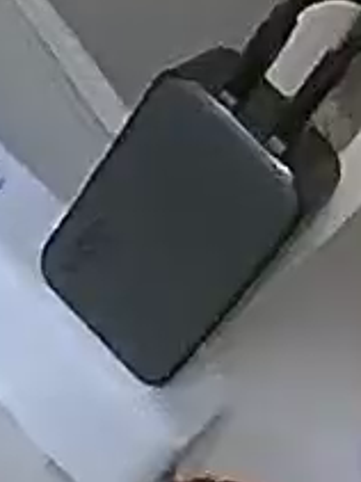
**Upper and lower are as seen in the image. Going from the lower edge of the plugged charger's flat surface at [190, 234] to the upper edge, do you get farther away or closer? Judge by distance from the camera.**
closer

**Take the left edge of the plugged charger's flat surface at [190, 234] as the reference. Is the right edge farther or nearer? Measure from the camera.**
nearer

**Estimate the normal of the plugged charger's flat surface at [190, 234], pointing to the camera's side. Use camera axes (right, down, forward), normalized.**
x=-0.35, y=0.30, z=-0.89

